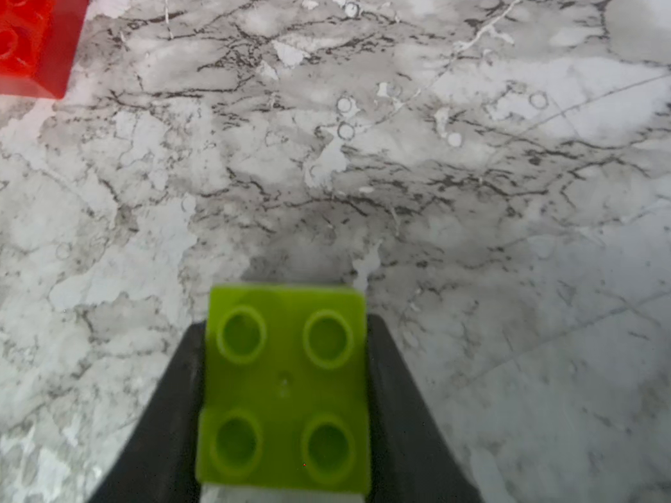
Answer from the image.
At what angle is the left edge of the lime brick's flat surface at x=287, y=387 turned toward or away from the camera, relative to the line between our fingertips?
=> away from the camera by 4 deg
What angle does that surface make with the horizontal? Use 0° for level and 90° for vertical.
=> 2 deg
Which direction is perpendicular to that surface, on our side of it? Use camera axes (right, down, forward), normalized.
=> x=0.06, y=-0.04, z=-1.00
